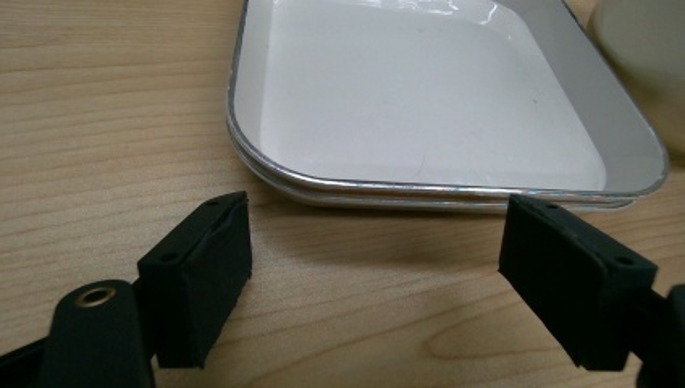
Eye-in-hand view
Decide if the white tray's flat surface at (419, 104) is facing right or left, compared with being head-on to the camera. right
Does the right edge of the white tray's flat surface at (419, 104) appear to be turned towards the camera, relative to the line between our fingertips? no
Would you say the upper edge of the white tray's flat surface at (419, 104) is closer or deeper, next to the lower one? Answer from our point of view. deeper
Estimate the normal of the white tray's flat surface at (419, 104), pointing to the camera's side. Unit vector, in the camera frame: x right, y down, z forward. x=0.17, y=-0.52, z=-0.84
